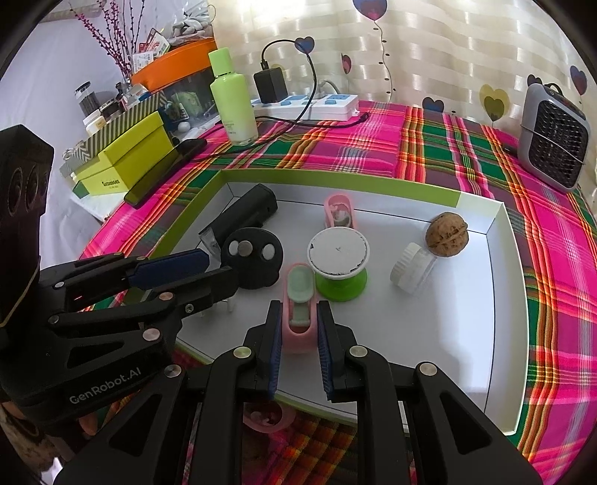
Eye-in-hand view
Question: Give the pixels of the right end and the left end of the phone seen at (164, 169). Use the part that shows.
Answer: (204, 136) and (128, 205)

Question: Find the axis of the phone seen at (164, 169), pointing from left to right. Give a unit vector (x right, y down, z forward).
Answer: (0.54, -0.74, 0.41)

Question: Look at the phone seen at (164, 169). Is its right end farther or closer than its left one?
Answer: farther

